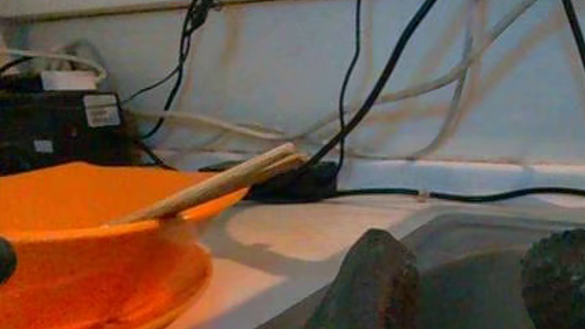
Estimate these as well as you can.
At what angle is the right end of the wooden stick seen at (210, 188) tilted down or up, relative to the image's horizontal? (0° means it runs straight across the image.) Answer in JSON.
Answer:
{"direction": "up", "degrees": 23}
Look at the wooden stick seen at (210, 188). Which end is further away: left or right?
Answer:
Left
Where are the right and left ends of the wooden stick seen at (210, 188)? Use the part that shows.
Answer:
(299, 151) and (112, 230)
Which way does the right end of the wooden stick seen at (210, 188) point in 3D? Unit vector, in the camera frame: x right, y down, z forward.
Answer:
(0.91, -0.40, -0.13)
